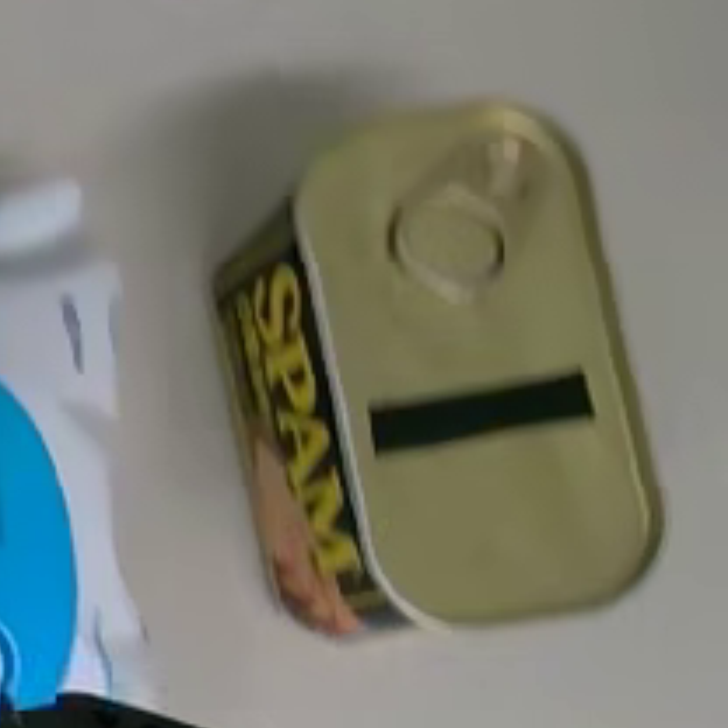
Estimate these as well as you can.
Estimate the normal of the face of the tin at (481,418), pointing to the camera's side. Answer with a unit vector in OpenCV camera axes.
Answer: [0.48, -0.26, -0.84]
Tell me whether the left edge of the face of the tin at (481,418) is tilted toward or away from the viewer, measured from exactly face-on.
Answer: toward the viewer
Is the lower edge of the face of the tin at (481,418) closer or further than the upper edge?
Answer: closer
